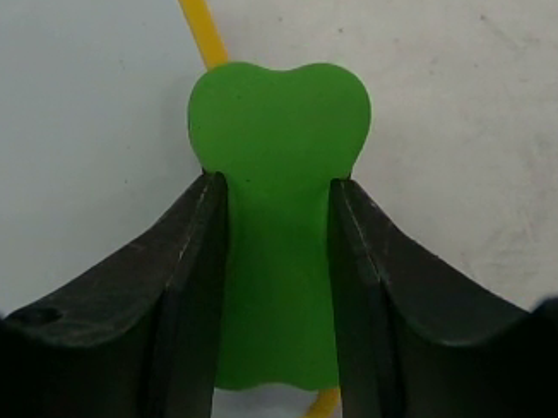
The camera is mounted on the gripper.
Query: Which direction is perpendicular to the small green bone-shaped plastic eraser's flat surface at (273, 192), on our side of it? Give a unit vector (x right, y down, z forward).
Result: (0.13, 0.18, -0.98)
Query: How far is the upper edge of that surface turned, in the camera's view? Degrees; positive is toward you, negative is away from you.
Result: 9
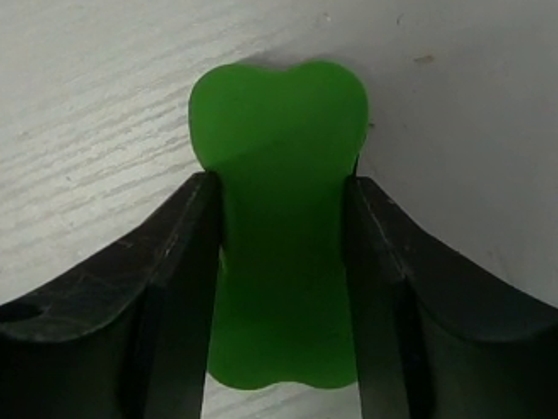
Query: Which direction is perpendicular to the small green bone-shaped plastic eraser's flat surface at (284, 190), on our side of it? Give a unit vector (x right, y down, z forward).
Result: (0.01, 0.20, -0.98)
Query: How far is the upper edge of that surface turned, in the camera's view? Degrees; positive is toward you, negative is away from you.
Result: 10
